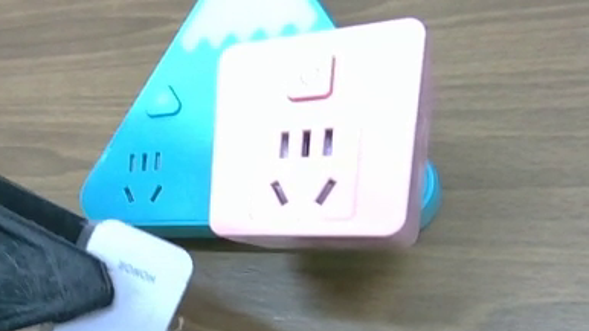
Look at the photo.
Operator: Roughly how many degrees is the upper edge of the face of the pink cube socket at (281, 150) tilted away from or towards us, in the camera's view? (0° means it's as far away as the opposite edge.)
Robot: 12° away from us
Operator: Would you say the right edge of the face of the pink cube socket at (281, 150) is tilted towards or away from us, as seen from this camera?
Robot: towards us
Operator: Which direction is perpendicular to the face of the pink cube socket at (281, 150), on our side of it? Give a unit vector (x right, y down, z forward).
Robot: (-0.22, -0.17, -0.96)
